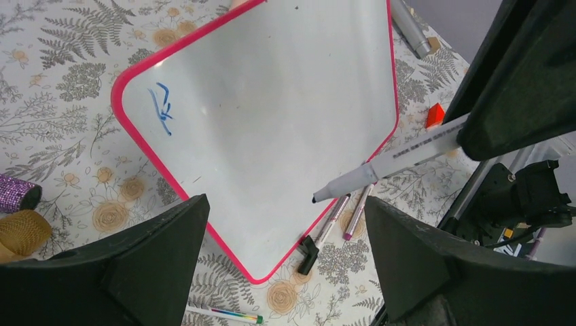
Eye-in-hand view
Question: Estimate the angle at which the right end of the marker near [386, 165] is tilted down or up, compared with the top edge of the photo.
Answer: 25 degrees up

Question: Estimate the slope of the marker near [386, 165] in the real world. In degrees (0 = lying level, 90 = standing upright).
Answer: 48 degrees

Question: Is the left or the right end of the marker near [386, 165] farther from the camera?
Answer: the left end

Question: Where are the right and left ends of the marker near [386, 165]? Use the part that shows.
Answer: [475, 124] and [311, 200]

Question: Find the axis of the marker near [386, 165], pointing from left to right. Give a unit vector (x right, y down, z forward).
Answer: (0.79, -0.44, -0.42)

